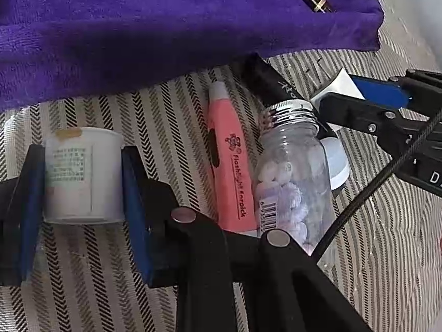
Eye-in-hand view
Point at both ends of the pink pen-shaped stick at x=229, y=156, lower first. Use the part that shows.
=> x=236, y=237 and x=216, y=76
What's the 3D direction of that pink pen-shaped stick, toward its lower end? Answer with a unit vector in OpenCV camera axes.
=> x=0.13, y=0.96, z=-0.23
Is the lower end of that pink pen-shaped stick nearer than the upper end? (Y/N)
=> Y
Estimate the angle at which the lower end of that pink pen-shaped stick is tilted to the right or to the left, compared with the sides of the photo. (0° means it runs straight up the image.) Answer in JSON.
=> {"direction": "right", "degrees": 7}
